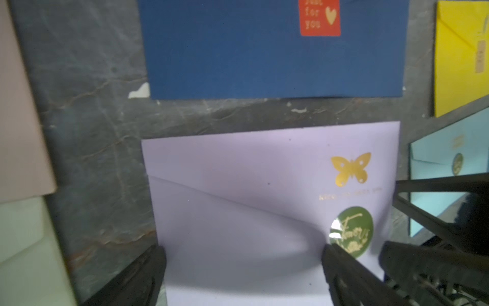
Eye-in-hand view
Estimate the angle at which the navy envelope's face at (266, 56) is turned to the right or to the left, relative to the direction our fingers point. 23° to the right.
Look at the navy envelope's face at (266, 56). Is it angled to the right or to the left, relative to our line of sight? To the right.
